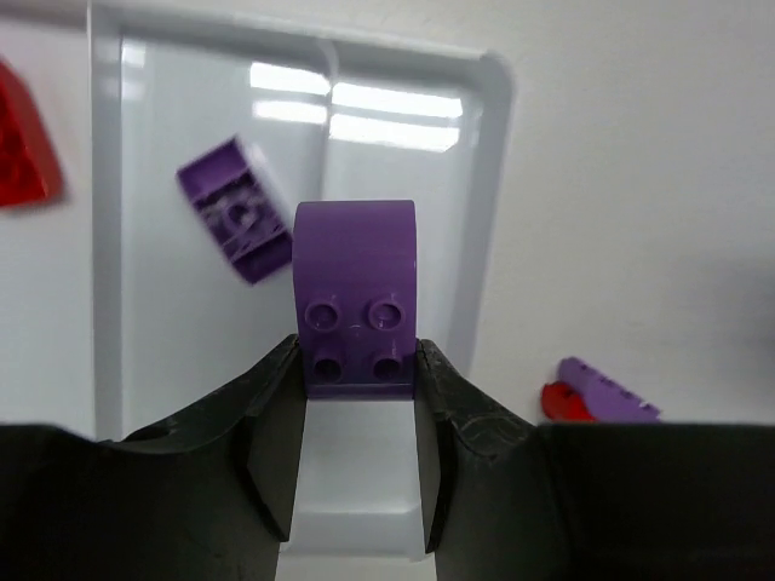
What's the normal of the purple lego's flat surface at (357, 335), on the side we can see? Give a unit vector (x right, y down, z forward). (0.02, 0.33, -0.94)
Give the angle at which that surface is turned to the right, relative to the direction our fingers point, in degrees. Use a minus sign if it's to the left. 1
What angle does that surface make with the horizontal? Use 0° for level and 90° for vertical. 11°
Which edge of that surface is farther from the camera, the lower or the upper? Lower
